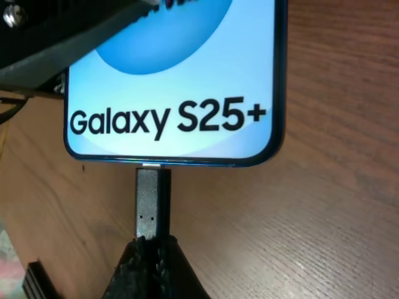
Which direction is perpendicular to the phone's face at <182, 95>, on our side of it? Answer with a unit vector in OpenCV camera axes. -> (-0.29, -0.02, -0.96)
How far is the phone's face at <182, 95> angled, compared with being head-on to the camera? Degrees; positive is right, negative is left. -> -21
